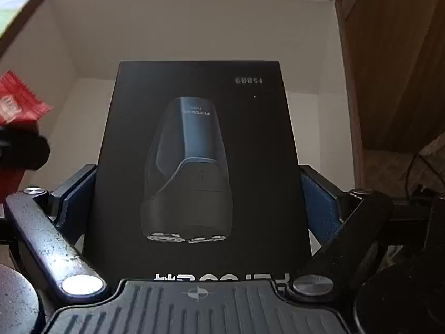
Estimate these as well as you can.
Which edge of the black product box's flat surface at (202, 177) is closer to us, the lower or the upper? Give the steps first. Normal (right, down, forward): [0.07, -0.45, -0.89]
Result: lower
